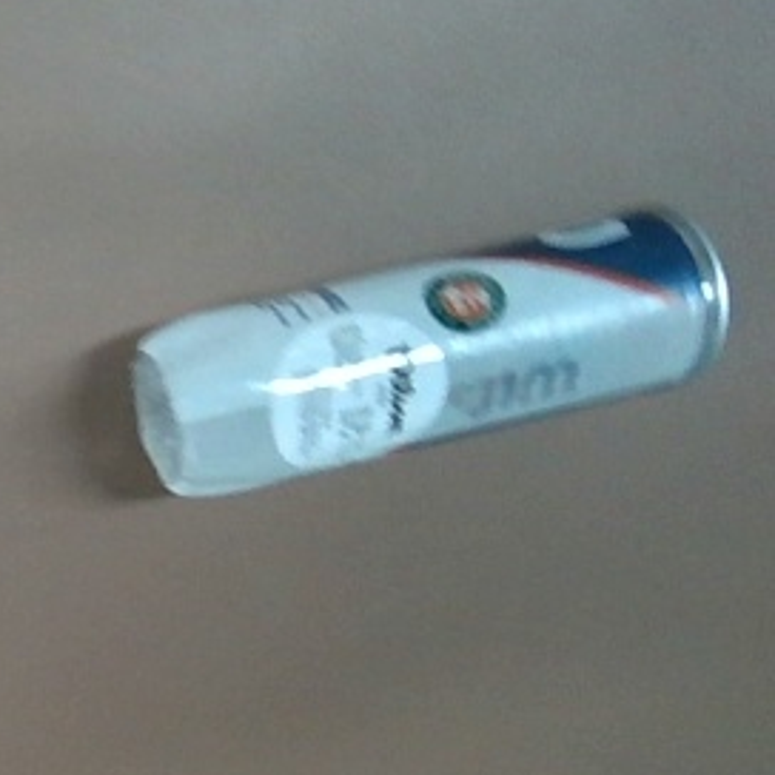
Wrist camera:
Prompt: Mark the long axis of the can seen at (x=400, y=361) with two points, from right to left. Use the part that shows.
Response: (x=725, y=278) and (x=139, y=428)

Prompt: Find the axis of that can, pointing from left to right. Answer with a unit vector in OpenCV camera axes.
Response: (0.88, -0.22, 0.41)

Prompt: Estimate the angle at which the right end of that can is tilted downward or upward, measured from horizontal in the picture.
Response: 14° up

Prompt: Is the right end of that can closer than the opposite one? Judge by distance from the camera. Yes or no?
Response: no

